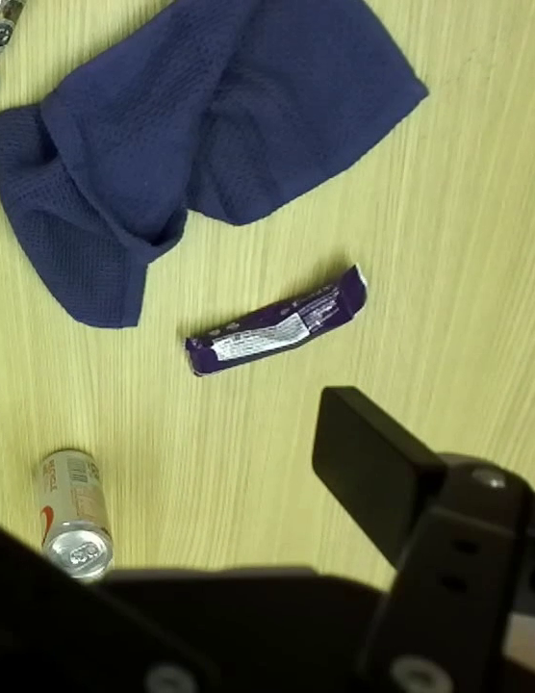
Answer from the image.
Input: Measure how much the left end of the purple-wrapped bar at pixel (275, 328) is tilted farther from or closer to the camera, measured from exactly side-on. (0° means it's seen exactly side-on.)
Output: closer by 6 degrees
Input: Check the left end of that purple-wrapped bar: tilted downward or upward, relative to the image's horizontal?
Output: down
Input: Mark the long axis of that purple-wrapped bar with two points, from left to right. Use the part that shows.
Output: (189, 363) and (370, 290)
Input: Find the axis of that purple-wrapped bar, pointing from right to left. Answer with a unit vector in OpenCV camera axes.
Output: x=-0.91, y=0.39, z=-0.09
